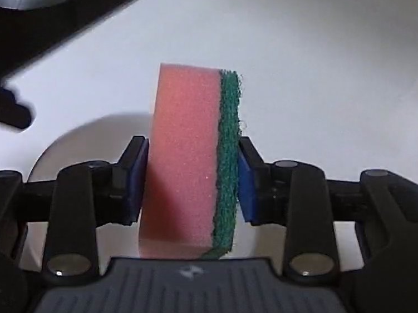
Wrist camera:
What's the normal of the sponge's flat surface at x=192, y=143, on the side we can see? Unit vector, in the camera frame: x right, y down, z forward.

[0.00, -0.11, -0.99]

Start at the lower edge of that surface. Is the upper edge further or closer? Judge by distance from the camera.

Further.

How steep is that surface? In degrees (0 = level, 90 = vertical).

25 deg.

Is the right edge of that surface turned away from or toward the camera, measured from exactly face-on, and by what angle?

2 deg toward.

